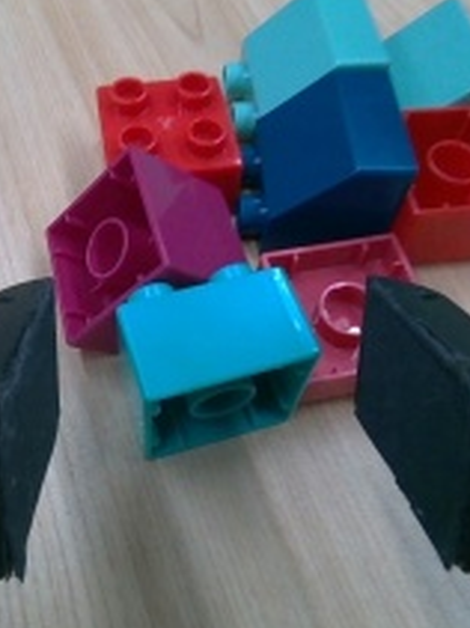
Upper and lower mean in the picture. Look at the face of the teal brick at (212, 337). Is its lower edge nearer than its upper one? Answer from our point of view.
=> yes
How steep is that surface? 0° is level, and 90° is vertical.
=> 1°
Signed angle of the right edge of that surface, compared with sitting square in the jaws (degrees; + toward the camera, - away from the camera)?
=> -1
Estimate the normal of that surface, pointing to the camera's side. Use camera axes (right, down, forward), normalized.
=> [0.12, -0.48, -0.87]
